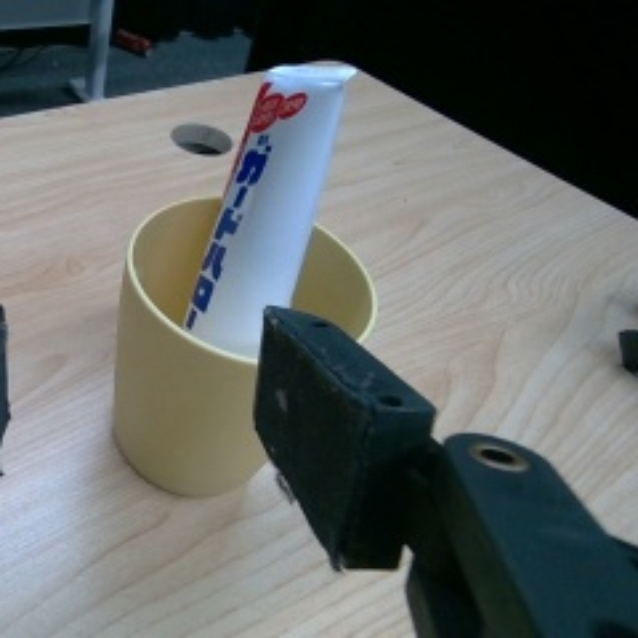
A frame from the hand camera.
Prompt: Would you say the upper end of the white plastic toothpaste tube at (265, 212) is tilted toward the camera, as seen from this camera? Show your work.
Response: Ends: upper (319, 59); lower (217, 347)
Axis, lower to upper (right, down, forward): (0.35, -0.89, -0.29)
Result: Yes

